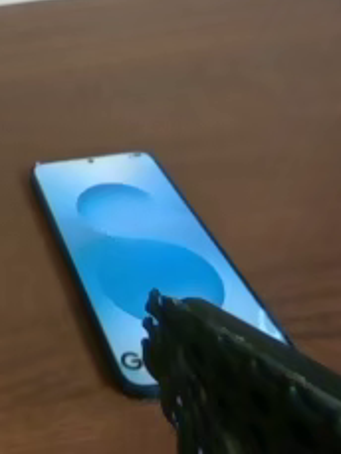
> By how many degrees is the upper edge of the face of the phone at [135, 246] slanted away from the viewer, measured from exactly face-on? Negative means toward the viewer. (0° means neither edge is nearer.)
47
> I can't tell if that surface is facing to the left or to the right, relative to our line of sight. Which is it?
Right.
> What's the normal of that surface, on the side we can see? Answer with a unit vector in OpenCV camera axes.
[0.13, -0.75, -0.65]
